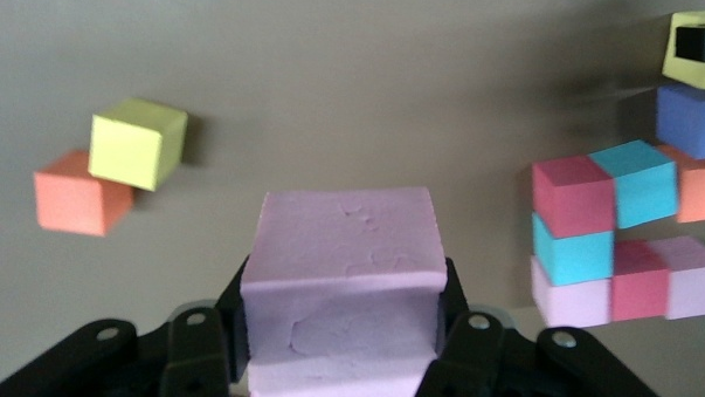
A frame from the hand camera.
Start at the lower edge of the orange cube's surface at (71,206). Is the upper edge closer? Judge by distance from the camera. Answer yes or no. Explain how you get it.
Normal (right, down, forward): x=-0.03, y=0.49, z=-0.87
Result: yes
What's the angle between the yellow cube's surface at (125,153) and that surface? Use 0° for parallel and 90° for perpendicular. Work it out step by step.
Normal (right, down, forward): x=-0.03, y=0.48, z=-0.88
Other normal: x=-0.03, y=0.49, z=-0.87
Result: 1 degree
